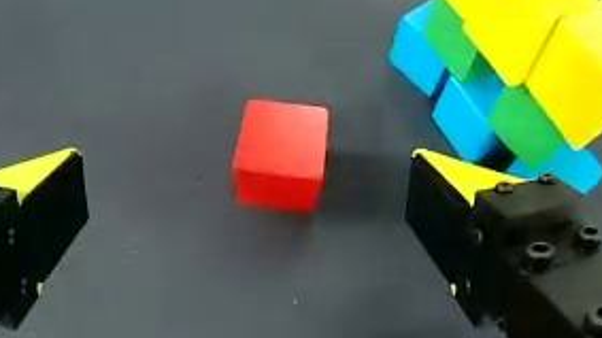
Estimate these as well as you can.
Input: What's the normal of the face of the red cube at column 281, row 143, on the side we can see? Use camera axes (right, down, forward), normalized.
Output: (0.07, -0.44, -0.89)
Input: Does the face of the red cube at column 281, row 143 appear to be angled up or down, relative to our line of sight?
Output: Up
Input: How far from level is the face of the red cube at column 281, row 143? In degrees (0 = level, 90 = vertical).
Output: 1°
